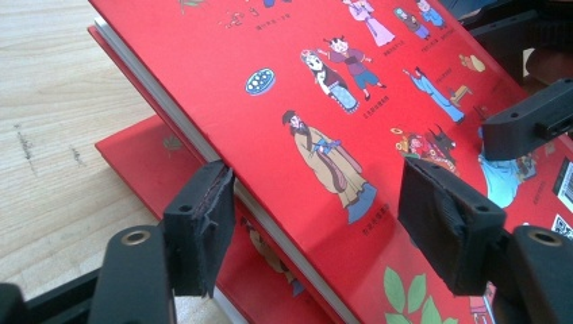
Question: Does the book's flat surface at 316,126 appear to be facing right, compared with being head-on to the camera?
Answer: Yes

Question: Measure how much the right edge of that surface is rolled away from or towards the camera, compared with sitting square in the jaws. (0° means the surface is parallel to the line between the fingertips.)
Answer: 19° away from the camera

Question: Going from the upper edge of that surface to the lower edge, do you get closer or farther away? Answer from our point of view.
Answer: Closer

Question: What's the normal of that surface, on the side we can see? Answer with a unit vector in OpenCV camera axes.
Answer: [0.33, -0.36, -0.87]

